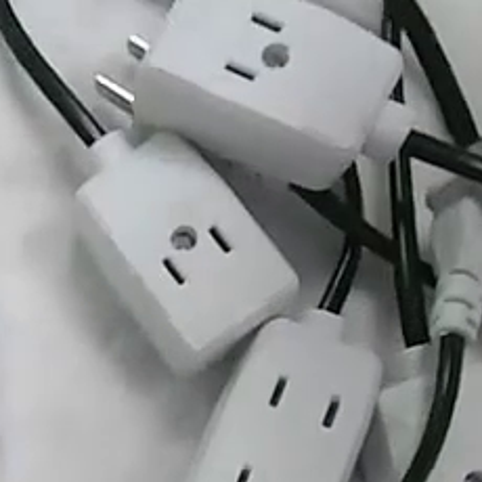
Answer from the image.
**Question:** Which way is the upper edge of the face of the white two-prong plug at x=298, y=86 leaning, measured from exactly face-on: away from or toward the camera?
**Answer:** away

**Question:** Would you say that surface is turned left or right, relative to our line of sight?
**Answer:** right

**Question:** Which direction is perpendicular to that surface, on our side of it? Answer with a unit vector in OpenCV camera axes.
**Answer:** [0.25, -0.37, -0.90]

